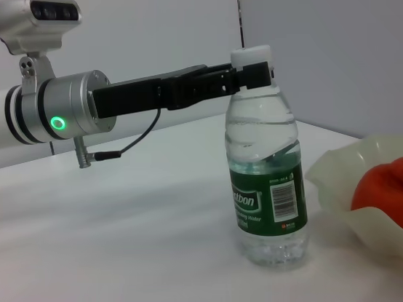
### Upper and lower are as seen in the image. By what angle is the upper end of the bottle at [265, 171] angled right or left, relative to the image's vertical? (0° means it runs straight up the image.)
8 degrees left

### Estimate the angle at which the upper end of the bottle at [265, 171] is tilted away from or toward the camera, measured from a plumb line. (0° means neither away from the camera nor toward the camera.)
5 degrees away

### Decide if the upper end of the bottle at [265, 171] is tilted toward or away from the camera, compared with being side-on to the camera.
toward

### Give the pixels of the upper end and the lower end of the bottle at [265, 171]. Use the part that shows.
[254, 82] and [278, 266]

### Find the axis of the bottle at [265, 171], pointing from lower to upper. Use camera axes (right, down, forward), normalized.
x=-0.15, y=-0.96, z=-0.23

